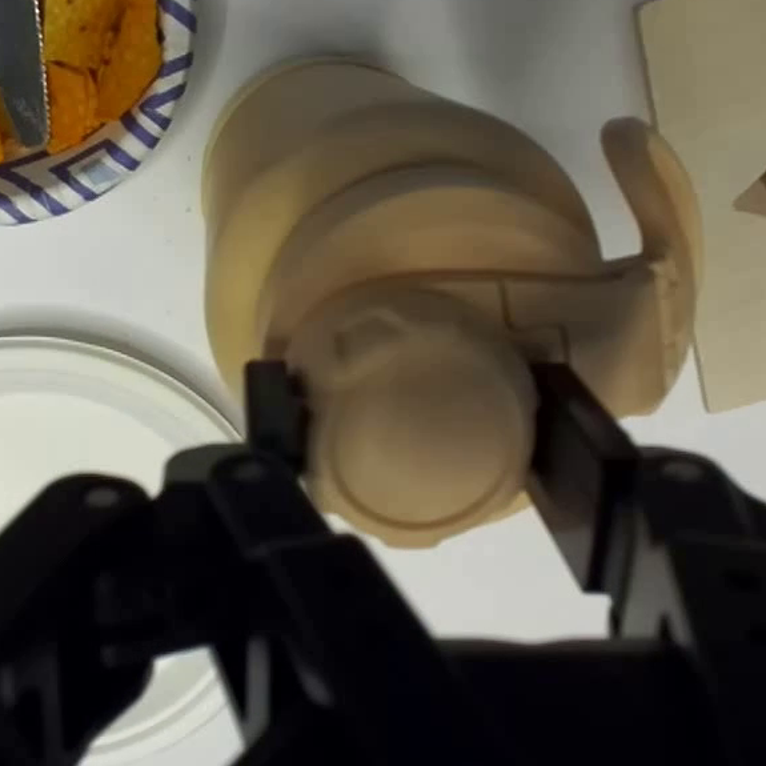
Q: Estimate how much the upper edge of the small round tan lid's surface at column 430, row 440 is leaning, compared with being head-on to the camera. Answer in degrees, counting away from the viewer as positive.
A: -19
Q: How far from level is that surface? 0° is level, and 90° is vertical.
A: 6 deg
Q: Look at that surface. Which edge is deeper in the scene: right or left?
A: the right edge
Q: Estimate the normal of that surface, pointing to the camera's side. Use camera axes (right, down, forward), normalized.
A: (0.14, 0.27, -0.95)
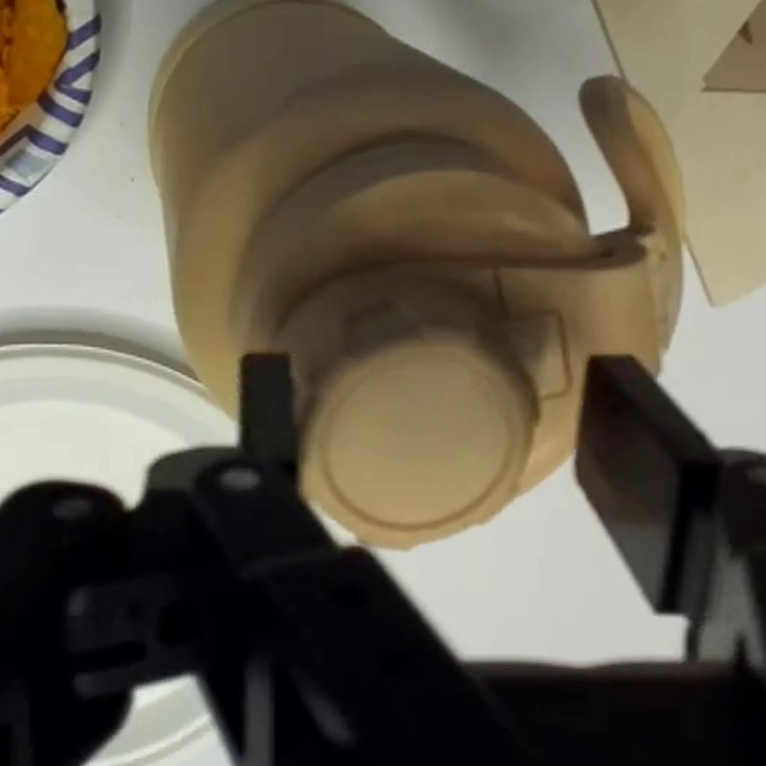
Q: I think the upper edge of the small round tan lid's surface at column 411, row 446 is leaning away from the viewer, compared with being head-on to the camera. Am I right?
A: nope
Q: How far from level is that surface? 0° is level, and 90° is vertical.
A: 1 deg
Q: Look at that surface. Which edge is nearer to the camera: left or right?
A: the left edge
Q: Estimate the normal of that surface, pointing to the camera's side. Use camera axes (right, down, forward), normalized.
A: (0.21, 0.41, -0.89)
